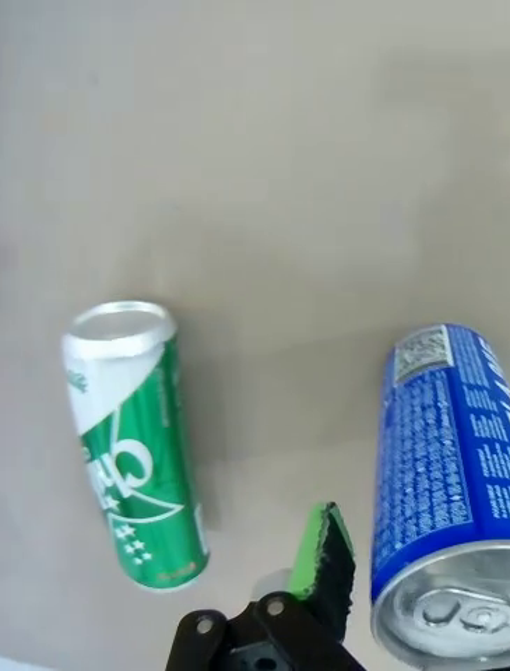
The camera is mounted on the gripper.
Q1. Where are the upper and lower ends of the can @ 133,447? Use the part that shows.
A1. 113,302 and 171,589

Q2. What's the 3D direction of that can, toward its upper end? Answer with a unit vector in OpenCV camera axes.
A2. [-0.03, -0.95, -0.30]

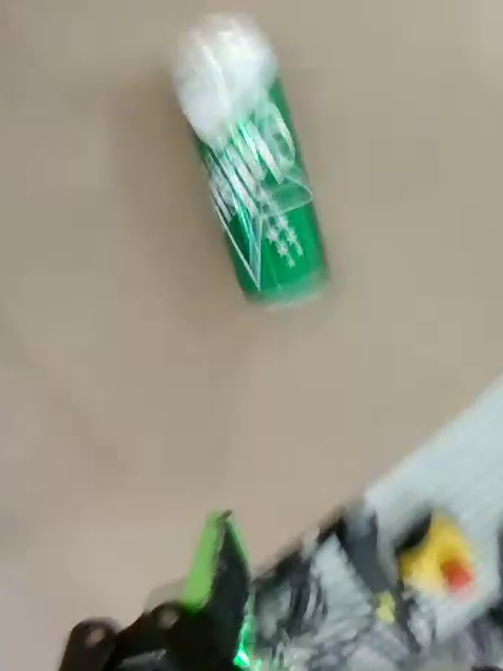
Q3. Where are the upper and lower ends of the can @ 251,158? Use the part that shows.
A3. 208,17 and 296,299

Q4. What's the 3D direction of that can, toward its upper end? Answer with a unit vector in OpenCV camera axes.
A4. [-0.33, -0.87, -0.36]

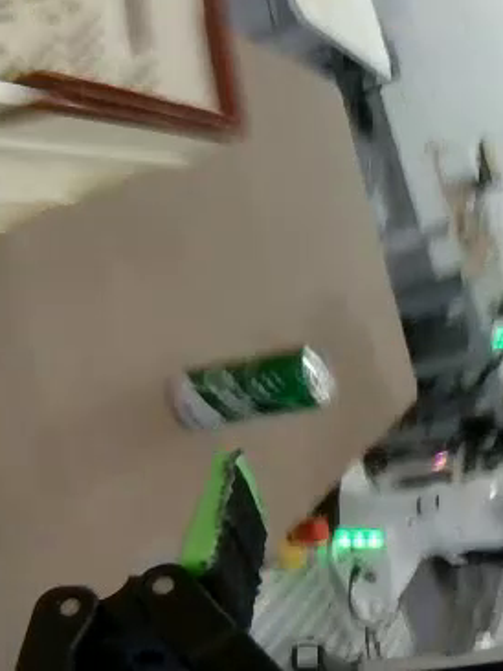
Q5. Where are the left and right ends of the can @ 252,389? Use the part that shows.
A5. 172,406 and 331,371

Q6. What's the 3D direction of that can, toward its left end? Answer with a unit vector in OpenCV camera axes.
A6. [-0.84, 0.22, 0.50]

